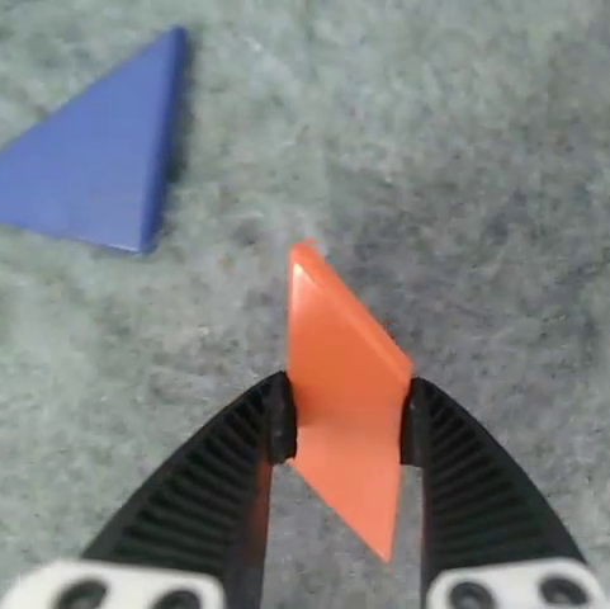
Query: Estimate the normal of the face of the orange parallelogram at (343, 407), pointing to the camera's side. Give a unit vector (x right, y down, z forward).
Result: x=-0.31, y=0.49, z=-0.82
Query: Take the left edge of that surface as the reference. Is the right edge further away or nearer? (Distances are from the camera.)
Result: nearer
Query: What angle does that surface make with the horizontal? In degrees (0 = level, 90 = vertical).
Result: 20°
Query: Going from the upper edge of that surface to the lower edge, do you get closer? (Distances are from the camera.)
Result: no
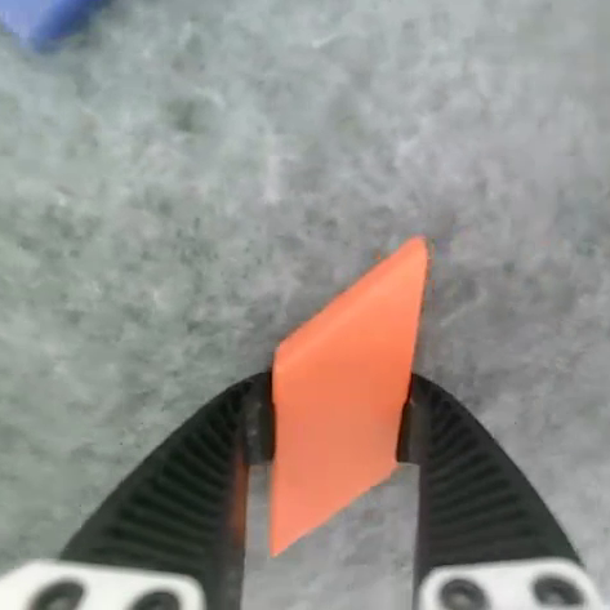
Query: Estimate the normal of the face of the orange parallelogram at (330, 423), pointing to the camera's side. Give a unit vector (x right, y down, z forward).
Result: x=0.06, y=0.45, z=-0.89
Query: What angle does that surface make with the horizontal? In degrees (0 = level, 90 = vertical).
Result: 2°
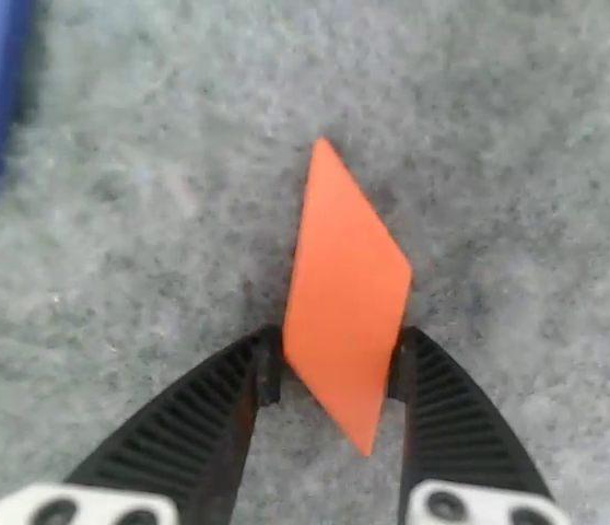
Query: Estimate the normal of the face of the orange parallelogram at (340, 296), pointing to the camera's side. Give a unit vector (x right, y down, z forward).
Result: x=0.15, y=0.24, z=-0.96
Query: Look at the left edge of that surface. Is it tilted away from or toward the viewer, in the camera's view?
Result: toward the viewer
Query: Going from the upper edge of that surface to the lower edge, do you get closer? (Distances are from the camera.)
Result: no
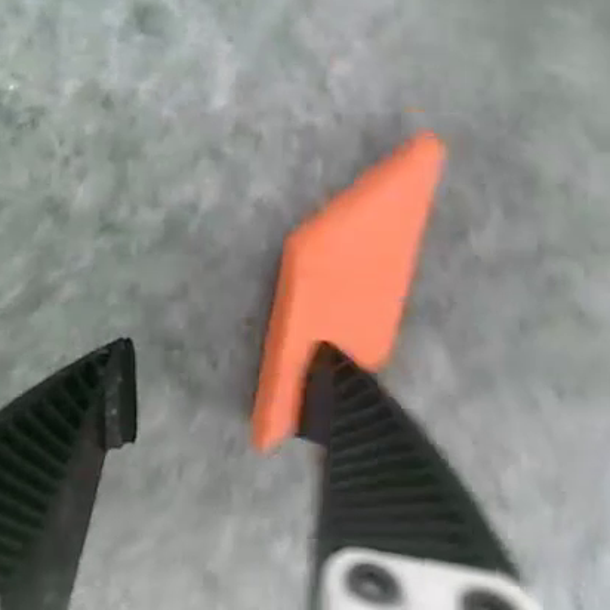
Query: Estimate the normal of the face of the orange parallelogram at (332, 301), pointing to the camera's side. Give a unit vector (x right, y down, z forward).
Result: x=0.47, y=0.46, z=-0.75
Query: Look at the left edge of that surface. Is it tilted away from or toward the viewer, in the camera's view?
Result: toward the viewer
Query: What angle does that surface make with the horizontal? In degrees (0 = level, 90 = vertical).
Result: 10°
